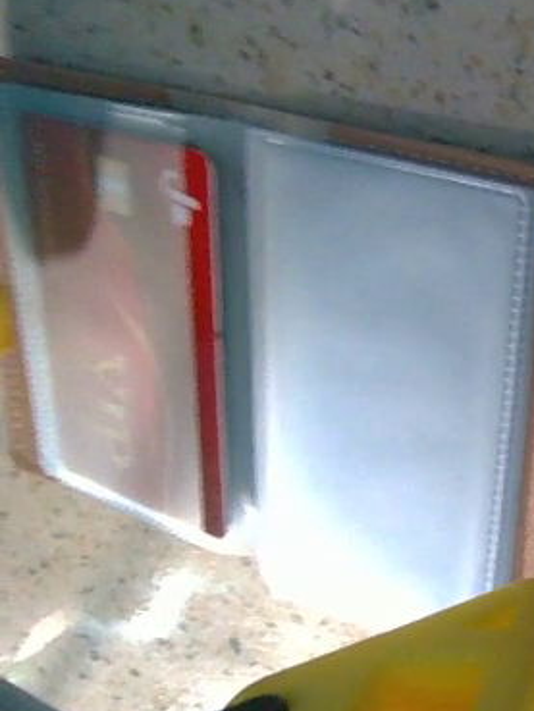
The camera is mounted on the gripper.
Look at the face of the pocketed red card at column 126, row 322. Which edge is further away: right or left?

the left edge

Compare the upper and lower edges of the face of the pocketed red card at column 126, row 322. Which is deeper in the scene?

the lower edge

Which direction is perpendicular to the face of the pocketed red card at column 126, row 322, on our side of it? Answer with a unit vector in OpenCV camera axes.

x=-0.72, y=0.28, z=-0.64

